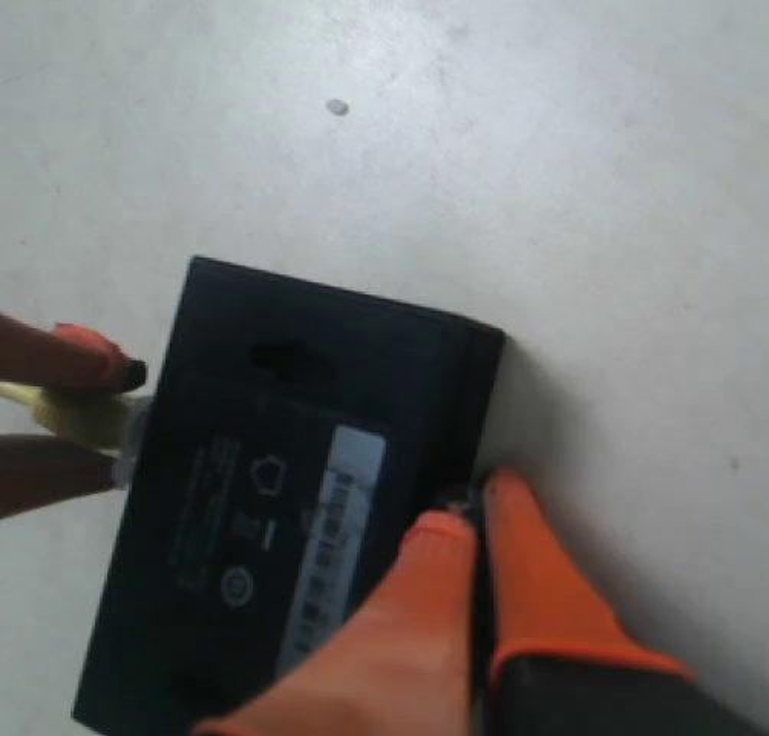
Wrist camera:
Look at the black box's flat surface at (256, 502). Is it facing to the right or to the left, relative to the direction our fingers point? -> left
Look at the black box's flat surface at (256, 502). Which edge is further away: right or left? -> left
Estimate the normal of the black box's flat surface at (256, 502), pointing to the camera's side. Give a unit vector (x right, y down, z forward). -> [-0.52, -0.08, -0.85]
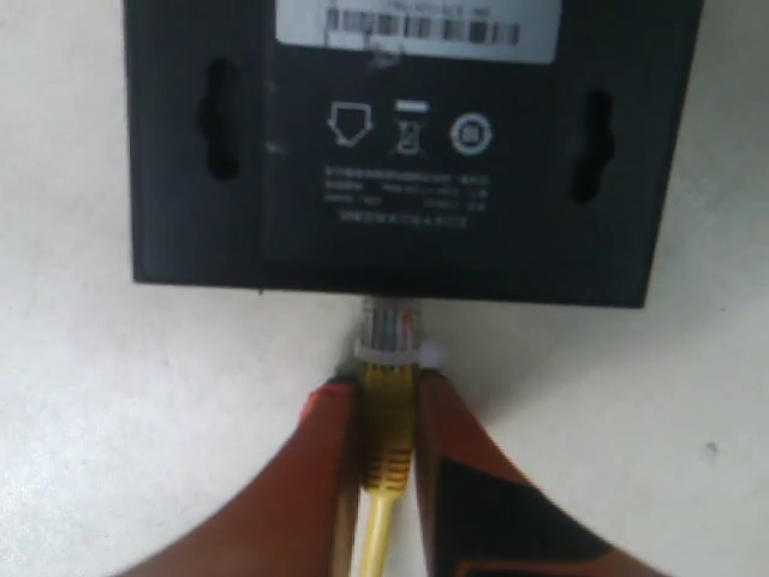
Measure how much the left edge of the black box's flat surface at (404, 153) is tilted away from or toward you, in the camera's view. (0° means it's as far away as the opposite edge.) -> toward by 5 deg
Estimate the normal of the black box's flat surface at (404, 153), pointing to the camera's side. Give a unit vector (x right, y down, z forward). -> [0.06, 0.31, -0.95]
